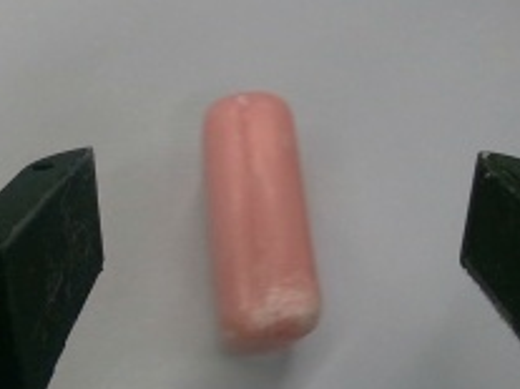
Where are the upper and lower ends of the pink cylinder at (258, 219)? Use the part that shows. (244, 92) and (272, 348)
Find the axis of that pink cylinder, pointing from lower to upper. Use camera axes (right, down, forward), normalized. x=-0.10, y=-0.92, z=0.38
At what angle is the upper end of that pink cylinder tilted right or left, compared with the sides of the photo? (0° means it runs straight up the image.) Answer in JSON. {"direction": "left", "degrees": 6}
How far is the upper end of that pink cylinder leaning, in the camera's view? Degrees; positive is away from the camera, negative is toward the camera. 21
